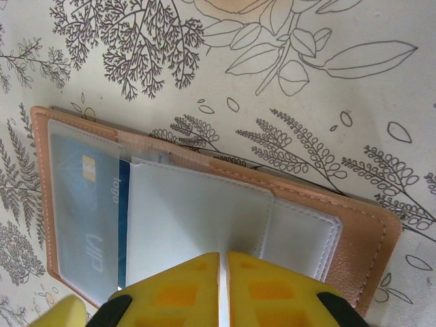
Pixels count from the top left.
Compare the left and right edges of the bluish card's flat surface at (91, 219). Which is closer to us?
Right.
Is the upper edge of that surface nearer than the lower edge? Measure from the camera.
Yes.
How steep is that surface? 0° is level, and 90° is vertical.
1 deg.
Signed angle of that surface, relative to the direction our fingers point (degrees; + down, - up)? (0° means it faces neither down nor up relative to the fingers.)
-11
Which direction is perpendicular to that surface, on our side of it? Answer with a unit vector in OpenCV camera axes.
[-0.48, 0.22, -0.85]
